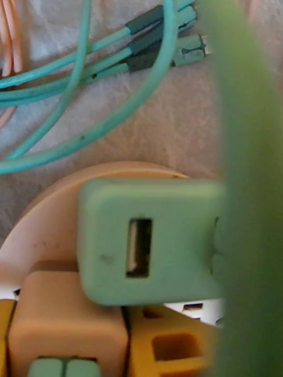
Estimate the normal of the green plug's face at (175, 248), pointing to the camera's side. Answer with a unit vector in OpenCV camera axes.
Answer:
(0.10, 0.08, -0.99)
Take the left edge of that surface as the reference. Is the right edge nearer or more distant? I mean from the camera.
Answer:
More distant
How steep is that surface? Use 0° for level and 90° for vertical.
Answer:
5°
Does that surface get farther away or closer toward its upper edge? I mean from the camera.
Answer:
Closer
